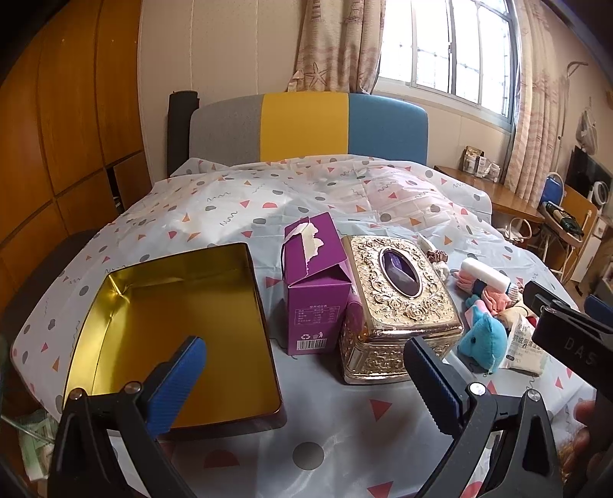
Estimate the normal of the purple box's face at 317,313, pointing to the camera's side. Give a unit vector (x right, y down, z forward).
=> x=0.15, y=0.55, z=-0.82
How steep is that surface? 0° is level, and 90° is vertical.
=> 89°
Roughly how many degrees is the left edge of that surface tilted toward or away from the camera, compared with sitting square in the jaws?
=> 8° toward
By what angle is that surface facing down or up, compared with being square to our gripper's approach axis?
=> 23° down
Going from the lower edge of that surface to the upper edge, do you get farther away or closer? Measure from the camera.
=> Closer
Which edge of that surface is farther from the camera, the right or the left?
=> Right
